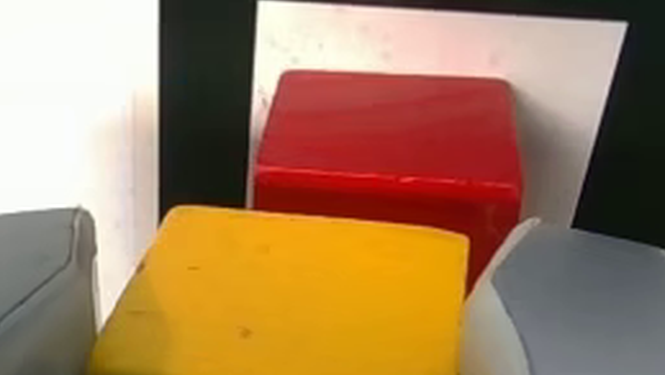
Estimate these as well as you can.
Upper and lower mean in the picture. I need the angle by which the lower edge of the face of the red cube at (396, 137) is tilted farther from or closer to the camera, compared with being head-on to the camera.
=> 62° closer
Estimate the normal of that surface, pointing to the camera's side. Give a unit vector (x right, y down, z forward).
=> (0.04, -0.86, -0.51)
